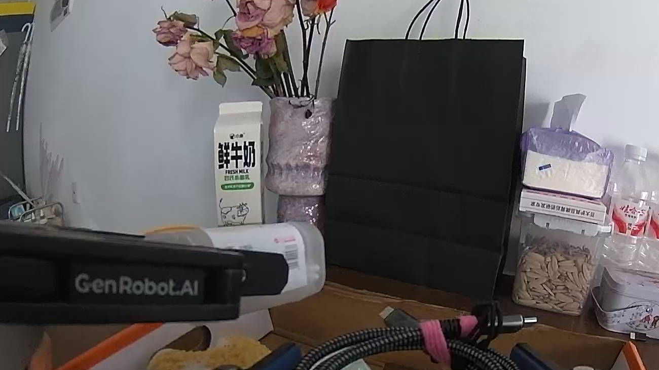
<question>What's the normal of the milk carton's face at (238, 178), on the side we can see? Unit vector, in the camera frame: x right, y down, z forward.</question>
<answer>[0.10, 0.14, -0.99]</answer>
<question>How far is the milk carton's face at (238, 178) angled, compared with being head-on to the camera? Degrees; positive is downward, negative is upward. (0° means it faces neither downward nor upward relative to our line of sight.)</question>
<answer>7</answer>
